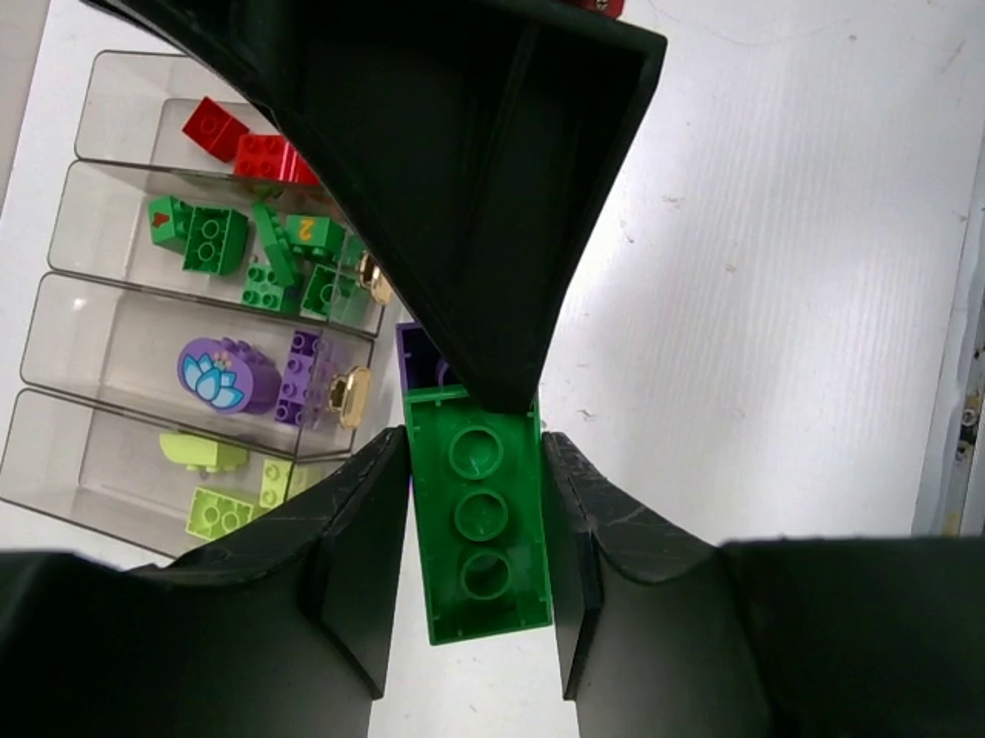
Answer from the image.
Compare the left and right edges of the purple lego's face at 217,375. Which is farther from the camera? Left
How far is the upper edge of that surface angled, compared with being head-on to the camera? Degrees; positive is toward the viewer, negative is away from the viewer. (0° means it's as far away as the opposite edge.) -6
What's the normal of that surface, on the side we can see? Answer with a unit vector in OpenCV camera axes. x=-0.24, y=-0.09, z=-0.97
